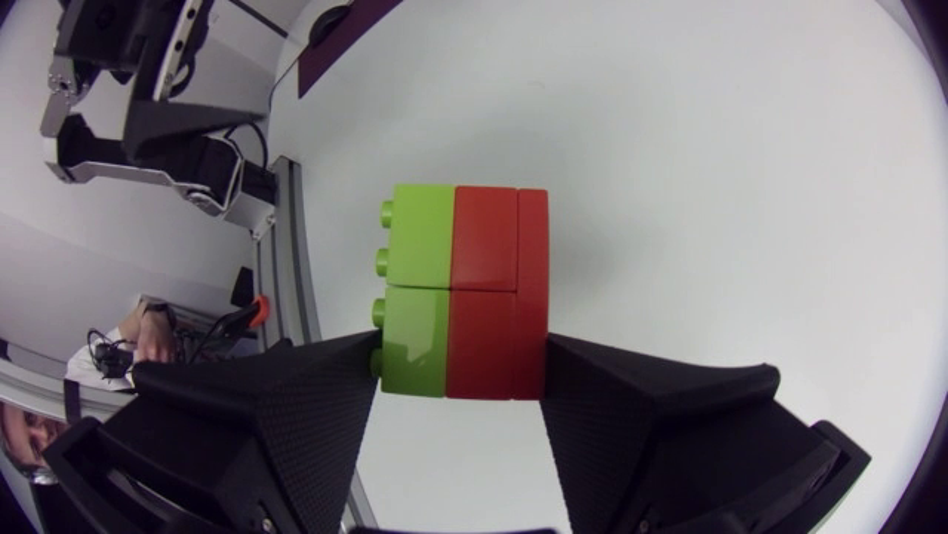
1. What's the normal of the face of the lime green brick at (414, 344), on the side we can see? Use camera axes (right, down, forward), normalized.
[0.00, -0.13, -0.99]
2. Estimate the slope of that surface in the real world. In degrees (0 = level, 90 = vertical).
29 deg.
